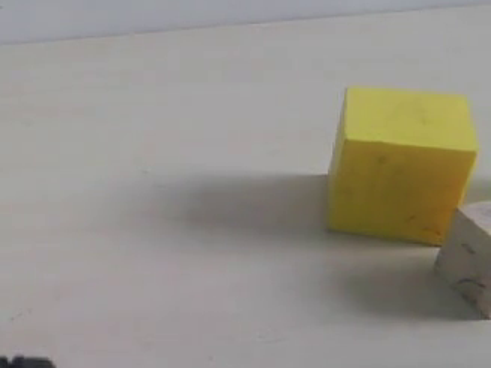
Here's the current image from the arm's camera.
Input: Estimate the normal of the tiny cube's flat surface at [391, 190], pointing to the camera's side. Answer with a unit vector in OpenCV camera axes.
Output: x=-0.12, y=0.56, z=-0.82
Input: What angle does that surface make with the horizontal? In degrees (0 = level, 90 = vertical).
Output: 89 degrees
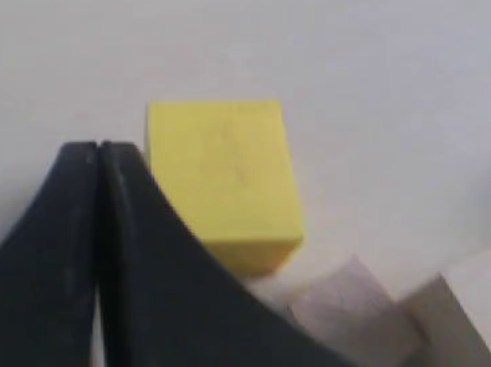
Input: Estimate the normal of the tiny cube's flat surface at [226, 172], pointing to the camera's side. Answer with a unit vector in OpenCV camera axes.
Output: x=0.18, y=-0.29, z=-0.94
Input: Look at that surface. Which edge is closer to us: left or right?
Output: the left edge
